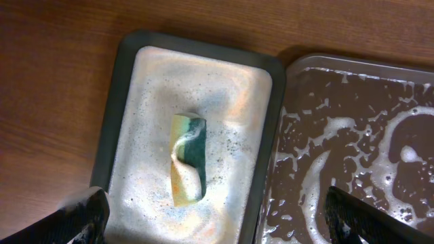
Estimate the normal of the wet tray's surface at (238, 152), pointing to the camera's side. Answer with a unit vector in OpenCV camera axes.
x=-0.02, y=0.00, z=-1.00
